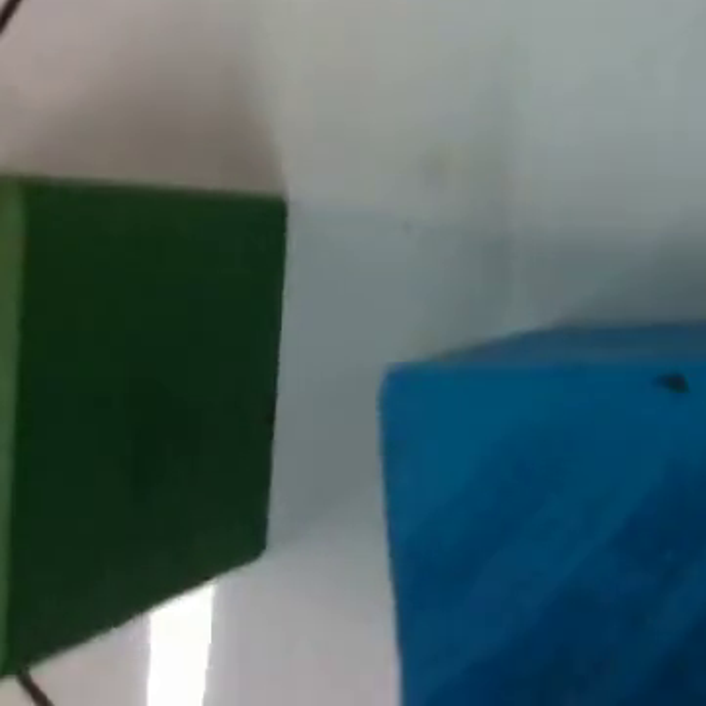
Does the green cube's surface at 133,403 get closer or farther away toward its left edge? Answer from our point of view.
closer
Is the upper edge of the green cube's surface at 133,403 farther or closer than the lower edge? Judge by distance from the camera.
closer
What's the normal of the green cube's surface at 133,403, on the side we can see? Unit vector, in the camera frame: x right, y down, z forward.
x=0.91, y=0.08, z=-0.41
